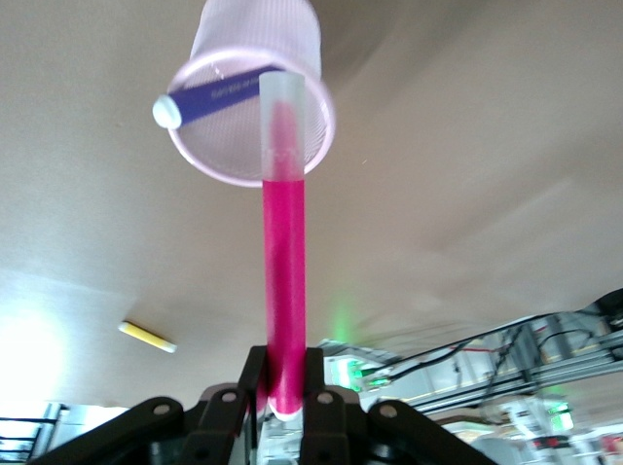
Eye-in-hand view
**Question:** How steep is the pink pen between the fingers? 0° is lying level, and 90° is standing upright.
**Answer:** 42°

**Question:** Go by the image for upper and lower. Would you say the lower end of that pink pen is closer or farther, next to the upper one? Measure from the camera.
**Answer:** farther

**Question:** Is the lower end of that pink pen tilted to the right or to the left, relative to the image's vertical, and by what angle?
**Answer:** 1° right

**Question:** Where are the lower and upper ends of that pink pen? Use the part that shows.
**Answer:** x=286, y=419 and x=282, y=72

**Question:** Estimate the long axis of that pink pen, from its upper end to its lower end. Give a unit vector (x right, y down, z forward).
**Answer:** (0.00, 0.98, 0.20)

